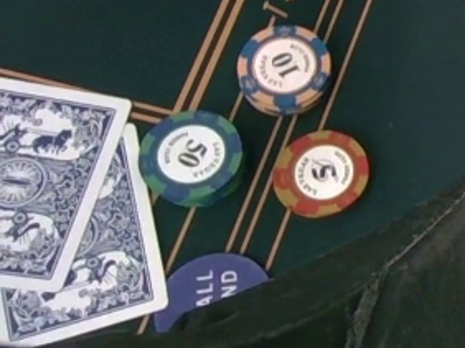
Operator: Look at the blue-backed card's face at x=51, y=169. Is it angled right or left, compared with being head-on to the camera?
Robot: left
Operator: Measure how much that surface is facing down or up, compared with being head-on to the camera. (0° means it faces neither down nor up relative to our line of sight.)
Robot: up by 5°
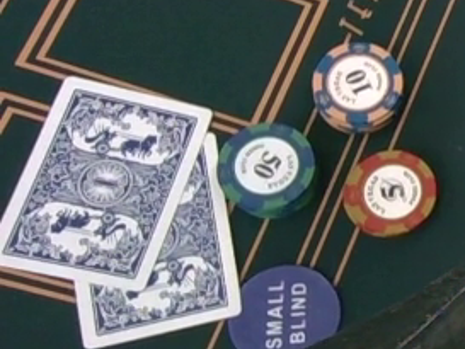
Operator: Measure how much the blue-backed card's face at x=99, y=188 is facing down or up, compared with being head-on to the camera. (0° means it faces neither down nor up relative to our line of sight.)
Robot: up by 6°
